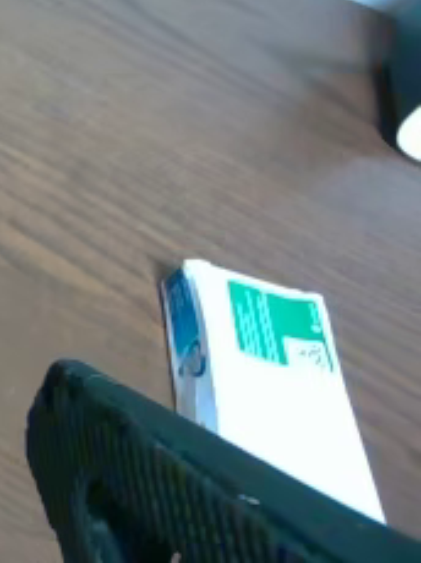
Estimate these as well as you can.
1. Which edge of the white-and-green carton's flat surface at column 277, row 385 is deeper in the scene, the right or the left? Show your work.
Normal (right, down, forward): x=0.50, y=-0.53, z=-0.68
Result: the right edge
